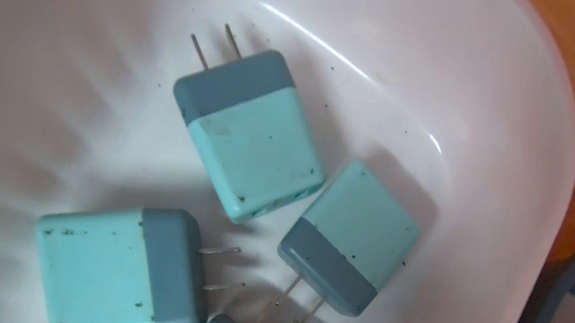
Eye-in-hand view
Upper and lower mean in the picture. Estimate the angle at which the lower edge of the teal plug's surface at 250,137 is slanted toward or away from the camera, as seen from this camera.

Toward by 17°.

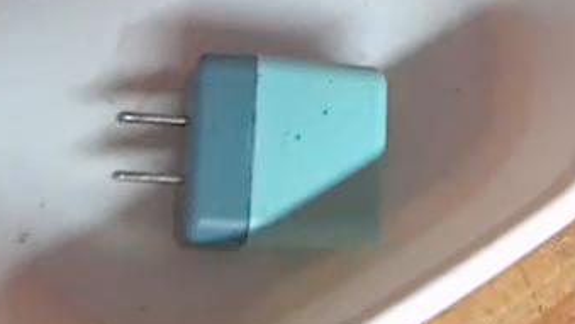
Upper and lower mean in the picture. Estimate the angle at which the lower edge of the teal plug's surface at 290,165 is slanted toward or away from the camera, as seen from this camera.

Toward by 9°.

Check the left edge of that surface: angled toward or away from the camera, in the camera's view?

Toward.

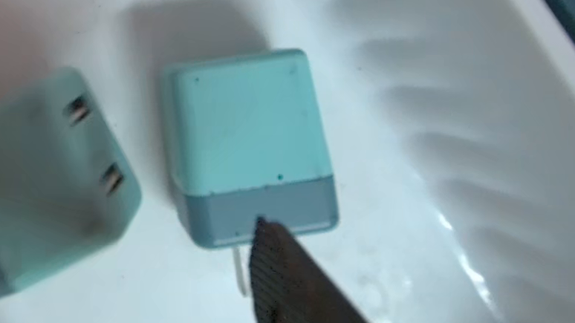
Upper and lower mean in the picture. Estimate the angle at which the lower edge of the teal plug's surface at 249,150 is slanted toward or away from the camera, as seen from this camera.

Away by 9°.

